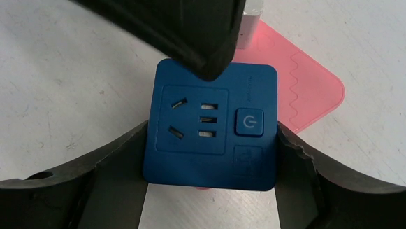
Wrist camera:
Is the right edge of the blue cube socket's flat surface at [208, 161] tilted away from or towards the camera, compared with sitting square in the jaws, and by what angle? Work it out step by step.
Normal (right, down, forward): x=-0.05, y=-0.22, z=-0.97
Line between the fingertips: x=1.00, y=0.01, z=-0.08
Result: away from the camera by 1°
